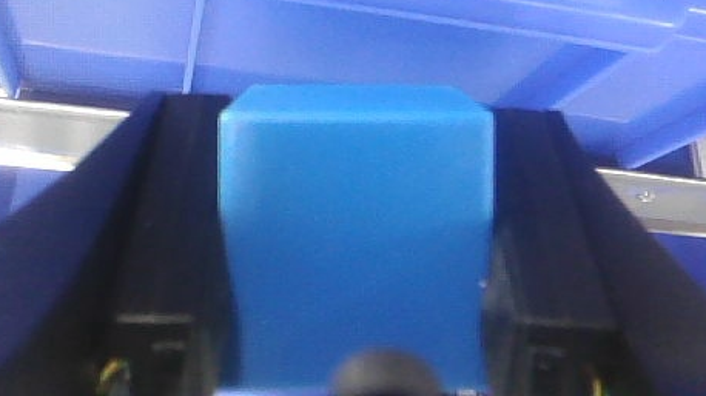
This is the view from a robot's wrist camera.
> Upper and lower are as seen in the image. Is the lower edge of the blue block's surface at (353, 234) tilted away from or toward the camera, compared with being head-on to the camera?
away from the camera
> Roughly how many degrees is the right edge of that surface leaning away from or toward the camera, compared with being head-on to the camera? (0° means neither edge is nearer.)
6° away from the camera
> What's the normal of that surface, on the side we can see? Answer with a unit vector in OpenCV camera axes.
[0.10, 0.30, -0.95]
